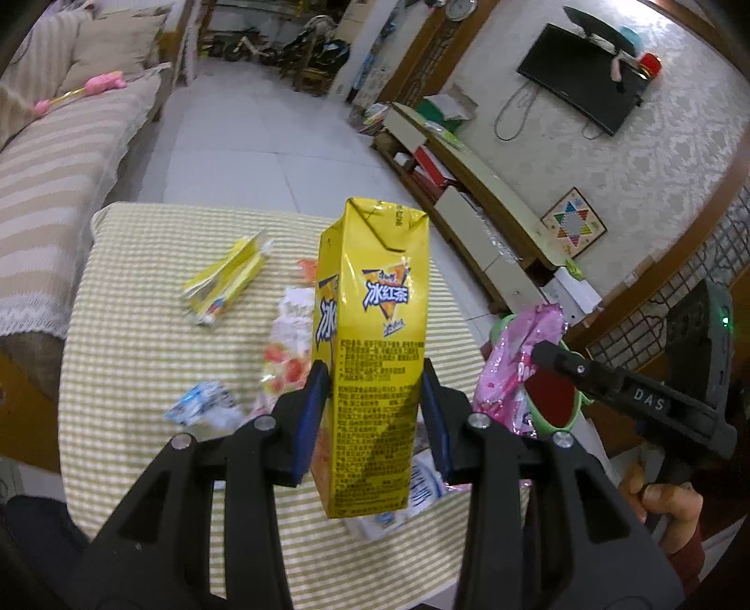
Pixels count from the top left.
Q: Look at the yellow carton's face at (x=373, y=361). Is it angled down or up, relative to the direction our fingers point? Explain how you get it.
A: Normal (right, down, forward): x=0.31, y=-0.04, z=-0.95
Fingers: x=-0.01, y=-0.30, z=0.95
Result: up
